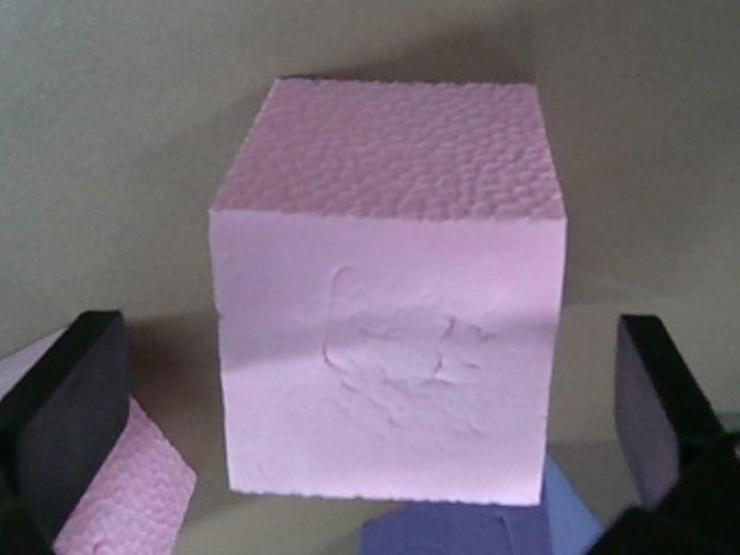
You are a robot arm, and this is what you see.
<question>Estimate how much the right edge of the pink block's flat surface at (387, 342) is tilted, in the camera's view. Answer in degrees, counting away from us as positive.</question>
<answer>-5</answer>
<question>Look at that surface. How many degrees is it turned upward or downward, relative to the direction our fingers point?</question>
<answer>down by 14 deg</answer>
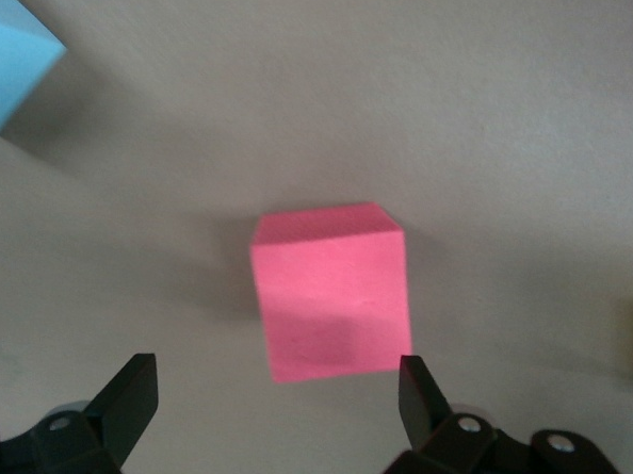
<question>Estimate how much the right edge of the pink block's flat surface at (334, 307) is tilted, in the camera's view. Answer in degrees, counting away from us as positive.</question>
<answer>5</answer>
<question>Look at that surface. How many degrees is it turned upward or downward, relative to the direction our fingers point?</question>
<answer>down by 8 deg</answer>
